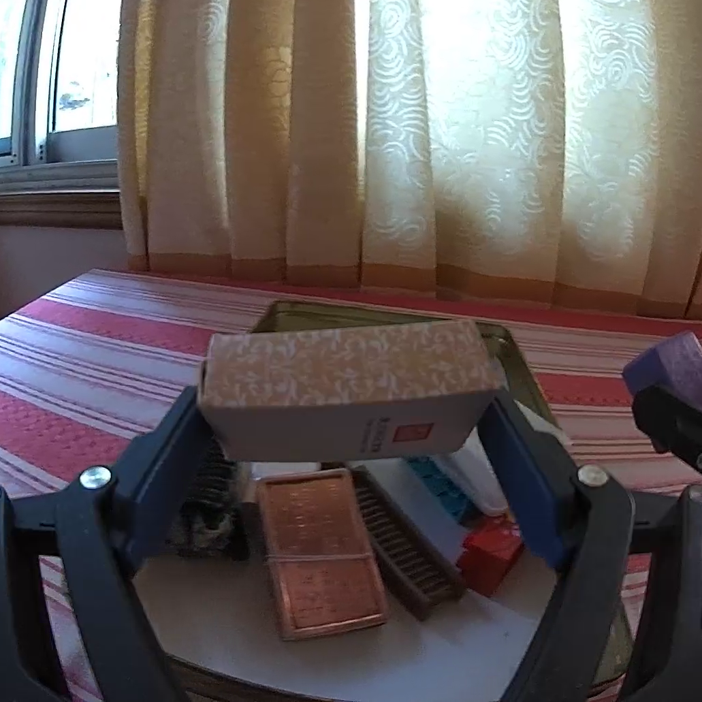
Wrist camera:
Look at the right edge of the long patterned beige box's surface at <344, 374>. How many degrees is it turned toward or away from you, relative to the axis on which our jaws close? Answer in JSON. {"direction": "away", "degrees": 2}
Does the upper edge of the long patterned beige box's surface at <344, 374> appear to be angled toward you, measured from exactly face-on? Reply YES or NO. NO
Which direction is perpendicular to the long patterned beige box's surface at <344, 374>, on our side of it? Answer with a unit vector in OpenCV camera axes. x=0.07, y=-0.58, z=-0.81
